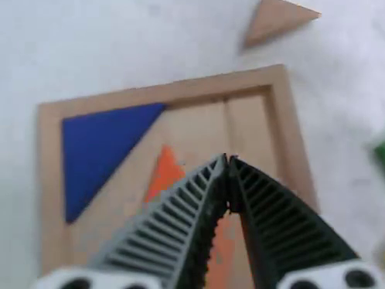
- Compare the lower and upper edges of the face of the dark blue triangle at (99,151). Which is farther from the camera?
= The upper edge.
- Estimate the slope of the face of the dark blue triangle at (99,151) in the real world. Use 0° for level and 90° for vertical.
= 3 deg.
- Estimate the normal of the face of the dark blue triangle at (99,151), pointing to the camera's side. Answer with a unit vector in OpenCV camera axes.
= (-0.03, -0.16, -0.99)
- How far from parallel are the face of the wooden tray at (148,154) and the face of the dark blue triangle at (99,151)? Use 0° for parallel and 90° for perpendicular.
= 2 deg.
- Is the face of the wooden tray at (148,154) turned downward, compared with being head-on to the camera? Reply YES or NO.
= NO
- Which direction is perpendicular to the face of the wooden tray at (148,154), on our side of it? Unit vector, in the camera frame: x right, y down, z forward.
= (-0.04, -0.19, -0.98)
